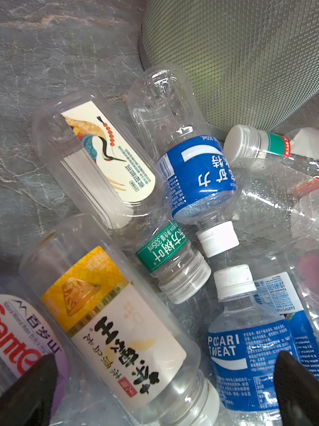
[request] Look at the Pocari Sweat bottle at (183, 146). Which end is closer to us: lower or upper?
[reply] Lower.
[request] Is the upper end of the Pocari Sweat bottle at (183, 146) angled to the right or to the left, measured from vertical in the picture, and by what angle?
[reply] 24 degrees left.
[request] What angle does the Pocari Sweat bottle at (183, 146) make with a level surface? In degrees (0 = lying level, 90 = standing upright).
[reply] 2 degrees.
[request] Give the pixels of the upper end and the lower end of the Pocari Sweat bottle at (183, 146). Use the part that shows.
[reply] (149, 68) and (214, 215)
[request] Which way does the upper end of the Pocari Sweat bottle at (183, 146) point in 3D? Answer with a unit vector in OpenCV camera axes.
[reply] [-0.37, -0.89, 0.27]
